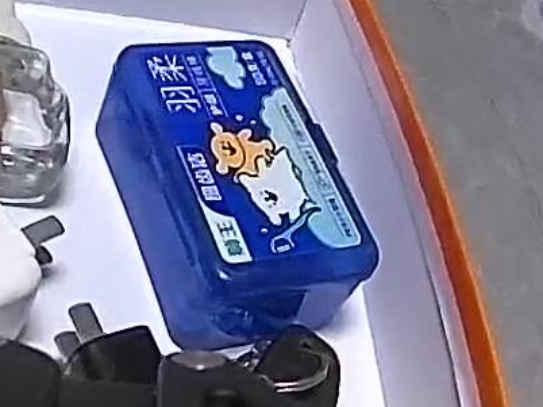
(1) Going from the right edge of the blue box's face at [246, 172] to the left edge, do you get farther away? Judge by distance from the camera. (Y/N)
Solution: N
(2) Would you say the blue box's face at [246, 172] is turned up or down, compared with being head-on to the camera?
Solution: Up
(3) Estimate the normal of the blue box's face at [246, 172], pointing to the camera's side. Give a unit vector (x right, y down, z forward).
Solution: [0.38, -0.63, -0.68]
